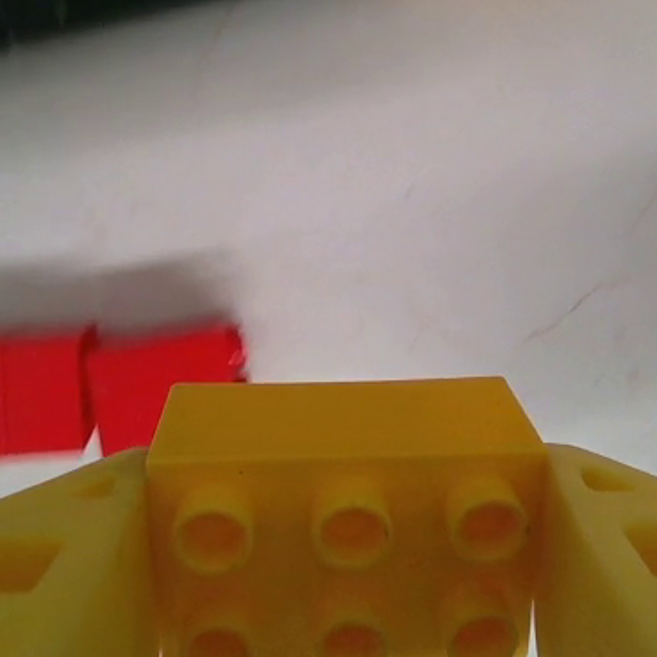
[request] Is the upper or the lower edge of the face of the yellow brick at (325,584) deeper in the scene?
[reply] the lower edge
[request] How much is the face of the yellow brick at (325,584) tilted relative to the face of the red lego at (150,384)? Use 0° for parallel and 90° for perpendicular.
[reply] 13°
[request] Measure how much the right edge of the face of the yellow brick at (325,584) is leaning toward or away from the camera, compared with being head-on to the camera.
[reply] away from the camera by 3°
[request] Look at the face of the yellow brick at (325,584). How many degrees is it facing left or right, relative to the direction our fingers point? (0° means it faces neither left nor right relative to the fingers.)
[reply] right by 4°
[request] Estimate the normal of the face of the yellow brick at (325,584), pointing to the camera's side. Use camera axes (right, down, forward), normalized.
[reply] [0.05, 0.34, -0.94]
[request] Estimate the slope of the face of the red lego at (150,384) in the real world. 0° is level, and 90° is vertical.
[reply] 0°
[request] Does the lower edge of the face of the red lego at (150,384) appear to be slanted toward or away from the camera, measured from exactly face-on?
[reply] away from the camera
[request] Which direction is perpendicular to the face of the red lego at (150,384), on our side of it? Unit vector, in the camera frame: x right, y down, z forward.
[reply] [0.17, 0.16, -0.97]
